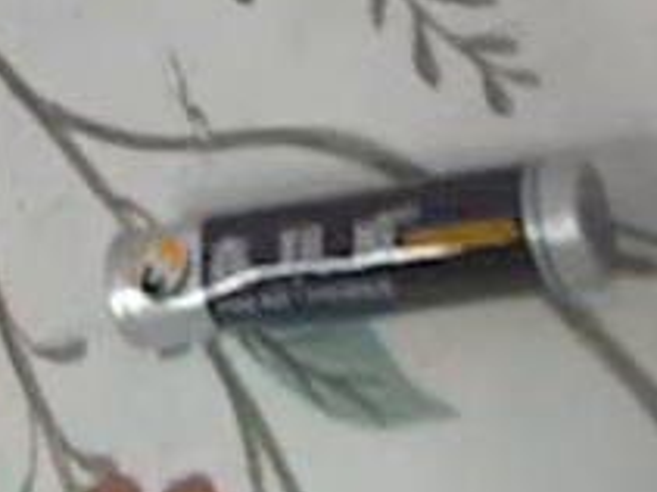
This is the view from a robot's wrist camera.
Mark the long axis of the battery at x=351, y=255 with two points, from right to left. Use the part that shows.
x=608, y=212 and x=106, y=296

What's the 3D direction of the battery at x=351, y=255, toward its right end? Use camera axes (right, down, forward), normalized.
[0.90, -0.17, -0.39]

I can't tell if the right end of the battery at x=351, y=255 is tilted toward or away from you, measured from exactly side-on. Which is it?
toward

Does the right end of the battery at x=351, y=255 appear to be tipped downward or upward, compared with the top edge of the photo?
up

